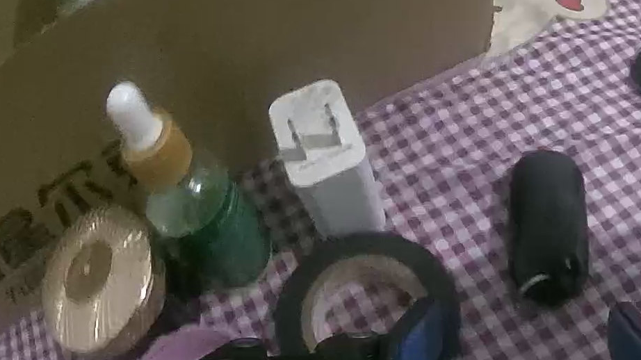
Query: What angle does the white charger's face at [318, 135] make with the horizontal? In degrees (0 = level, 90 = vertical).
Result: 2°
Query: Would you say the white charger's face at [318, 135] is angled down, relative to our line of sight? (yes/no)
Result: no
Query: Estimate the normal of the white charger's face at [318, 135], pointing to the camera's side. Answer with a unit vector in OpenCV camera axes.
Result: x=-0.23, y=-0.52, z=-0.82
